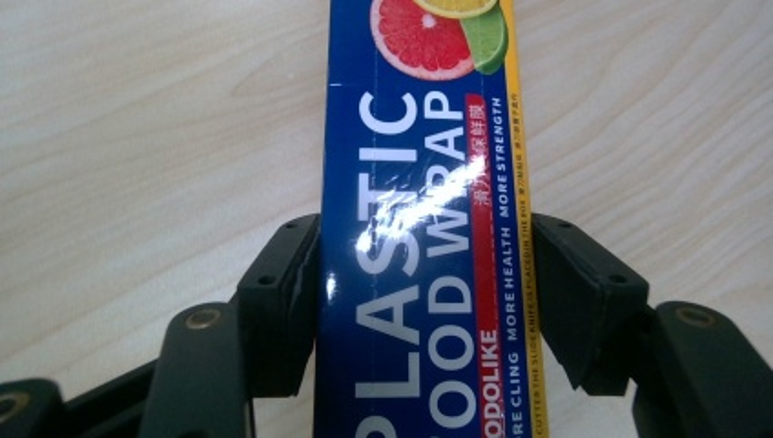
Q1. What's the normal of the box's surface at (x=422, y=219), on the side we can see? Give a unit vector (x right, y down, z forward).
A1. (0.06, -0.24, -0.97)

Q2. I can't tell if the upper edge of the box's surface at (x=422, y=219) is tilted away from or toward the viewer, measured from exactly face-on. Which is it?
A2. away from the viewer

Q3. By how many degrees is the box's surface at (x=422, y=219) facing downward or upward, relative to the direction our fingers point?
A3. upward by 31 degrees

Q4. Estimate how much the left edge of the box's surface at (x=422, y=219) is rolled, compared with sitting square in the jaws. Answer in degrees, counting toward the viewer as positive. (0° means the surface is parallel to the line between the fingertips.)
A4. 3

